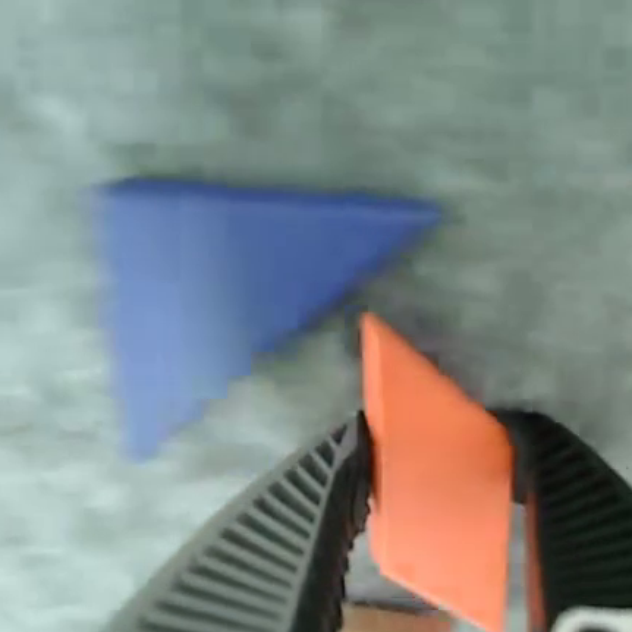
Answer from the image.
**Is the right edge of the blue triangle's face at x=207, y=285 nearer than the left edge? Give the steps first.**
Normal (right, down, forward): x=-0.08, y=0.41, z=-0.91
Result: yes

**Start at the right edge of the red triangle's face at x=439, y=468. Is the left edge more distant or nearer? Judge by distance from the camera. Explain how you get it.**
Normal (right, down, forward): x=0.20, y=0.27, z=-0.94
Result: nearer

